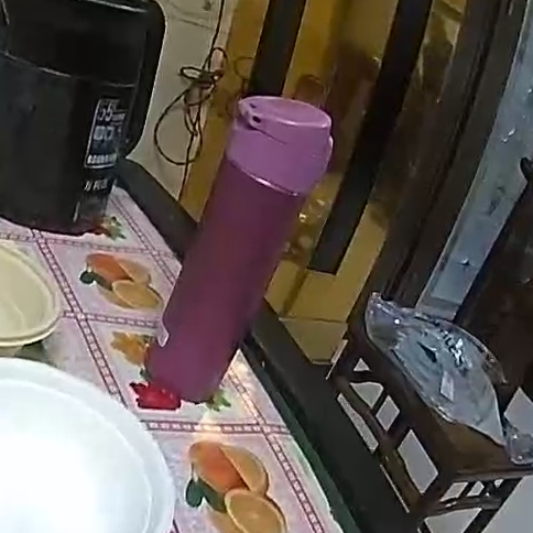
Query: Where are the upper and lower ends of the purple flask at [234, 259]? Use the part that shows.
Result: [296, 96] and [157, 418]
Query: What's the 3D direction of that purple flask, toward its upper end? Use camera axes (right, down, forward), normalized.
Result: (0.44, -0.84, -0.33)
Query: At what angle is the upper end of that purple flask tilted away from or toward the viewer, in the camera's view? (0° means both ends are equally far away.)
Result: 22 degrees toward
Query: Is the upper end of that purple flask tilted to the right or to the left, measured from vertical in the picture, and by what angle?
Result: 23 degrees right
